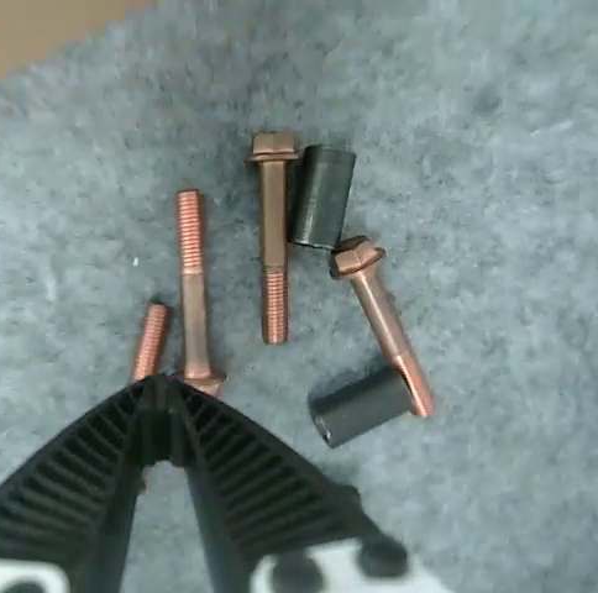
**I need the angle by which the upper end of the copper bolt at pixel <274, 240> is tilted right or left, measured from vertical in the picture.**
0°

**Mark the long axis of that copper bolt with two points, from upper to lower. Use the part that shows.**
<274, 133> and <274, 344>

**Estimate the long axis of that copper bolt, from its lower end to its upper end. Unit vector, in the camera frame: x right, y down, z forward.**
x=0.00, y=-0.98, z=-0.22

